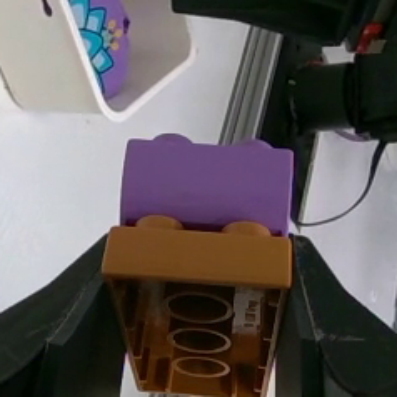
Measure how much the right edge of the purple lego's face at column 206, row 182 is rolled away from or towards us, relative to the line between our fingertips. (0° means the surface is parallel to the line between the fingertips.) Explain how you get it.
Normal (right, down, forward): (-0.04, -0.18, -0.98)
Line between the fingertips: (1.00, 0.01, -0.03)
Result: 0°
